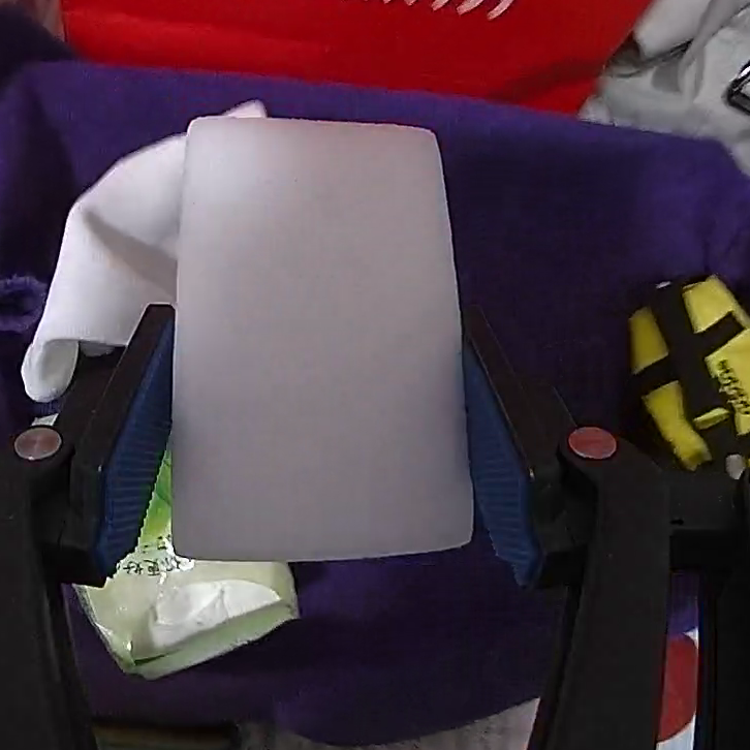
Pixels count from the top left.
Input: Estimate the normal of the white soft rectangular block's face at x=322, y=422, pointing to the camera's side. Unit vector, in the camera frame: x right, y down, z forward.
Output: (0.23, 0.02, -0.97)
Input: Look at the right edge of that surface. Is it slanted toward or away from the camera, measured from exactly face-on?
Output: Away
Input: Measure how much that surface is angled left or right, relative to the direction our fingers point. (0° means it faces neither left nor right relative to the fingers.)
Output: 8 degrees right
